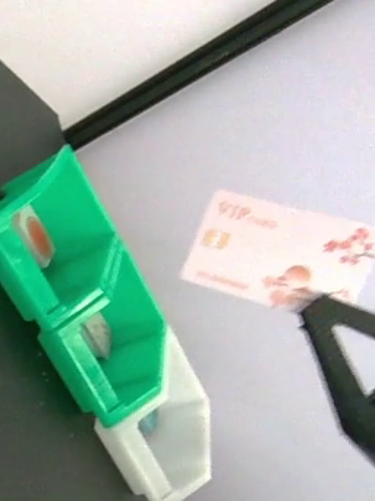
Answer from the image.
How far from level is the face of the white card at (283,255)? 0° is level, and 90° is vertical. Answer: 74°.
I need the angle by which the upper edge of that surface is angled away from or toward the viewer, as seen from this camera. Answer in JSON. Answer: {"direction": "away", "degrees": 10}
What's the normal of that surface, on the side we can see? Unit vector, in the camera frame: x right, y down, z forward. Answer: [0.03, -0.18, -0.98]
